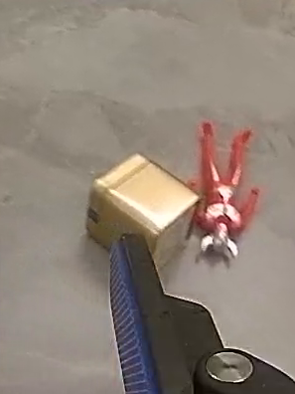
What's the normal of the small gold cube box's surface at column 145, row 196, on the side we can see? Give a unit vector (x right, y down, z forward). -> [0.17, -0.64, -0.75]
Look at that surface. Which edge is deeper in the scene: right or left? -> right
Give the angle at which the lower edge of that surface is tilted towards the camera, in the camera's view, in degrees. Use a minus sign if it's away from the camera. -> 41
